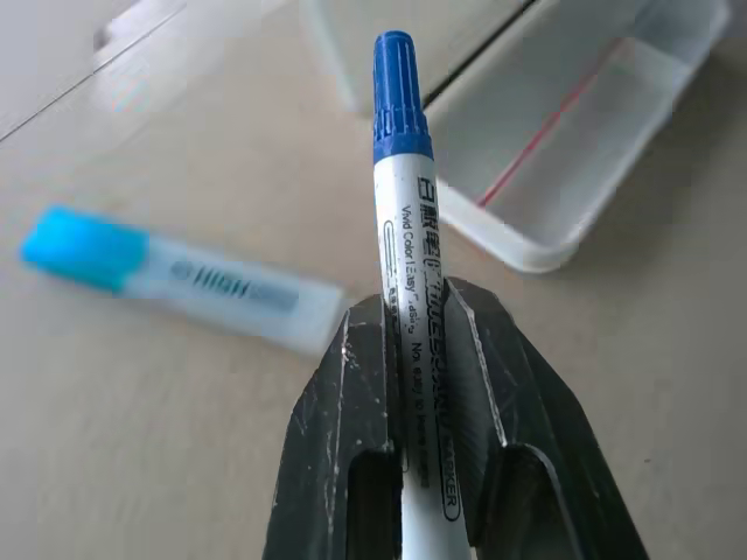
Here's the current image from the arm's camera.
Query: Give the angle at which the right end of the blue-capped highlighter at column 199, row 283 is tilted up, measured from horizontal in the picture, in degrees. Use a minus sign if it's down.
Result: -18
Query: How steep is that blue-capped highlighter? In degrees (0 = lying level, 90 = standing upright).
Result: 1°.
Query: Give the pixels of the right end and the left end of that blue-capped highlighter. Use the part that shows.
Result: column 338, row 327 and column 30, row 228
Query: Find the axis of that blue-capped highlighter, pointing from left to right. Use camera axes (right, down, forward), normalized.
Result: (0.95, 0.30, -0.01)
